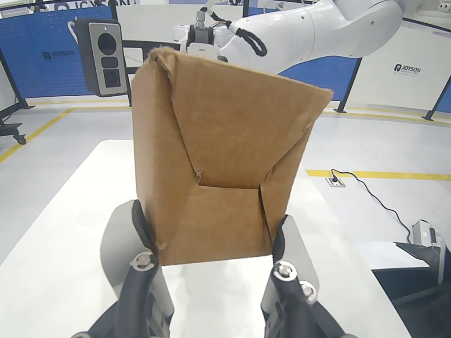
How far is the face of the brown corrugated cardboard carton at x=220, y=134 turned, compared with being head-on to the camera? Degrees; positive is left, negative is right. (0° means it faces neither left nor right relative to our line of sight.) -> -15
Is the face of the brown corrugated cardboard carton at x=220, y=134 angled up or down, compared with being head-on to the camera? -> Down
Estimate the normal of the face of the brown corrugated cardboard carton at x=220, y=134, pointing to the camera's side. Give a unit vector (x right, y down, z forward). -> x=0.27, y=0.36, z=-0.89
